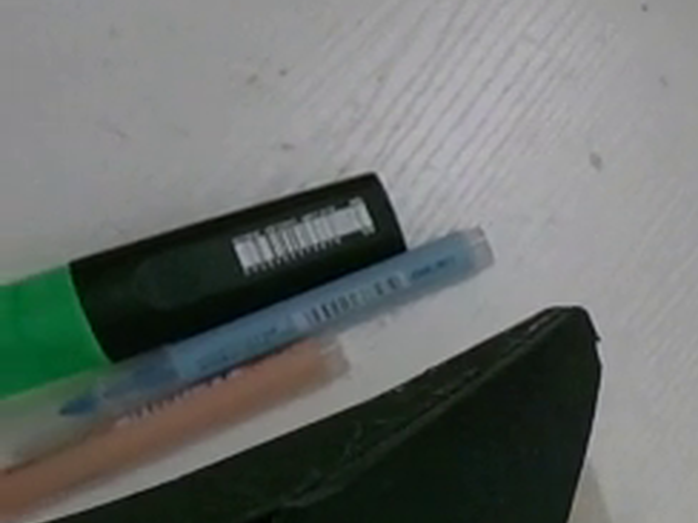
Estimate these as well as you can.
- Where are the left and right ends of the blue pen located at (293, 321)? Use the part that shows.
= (62, 414) and (488, 244)
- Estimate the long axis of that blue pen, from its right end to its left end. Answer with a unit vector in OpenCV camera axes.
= x=-0.92, y=0.39, z=0.07
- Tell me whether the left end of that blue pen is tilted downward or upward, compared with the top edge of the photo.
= down
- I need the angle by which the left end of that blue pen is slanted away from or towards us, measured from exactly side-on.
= away by 7°
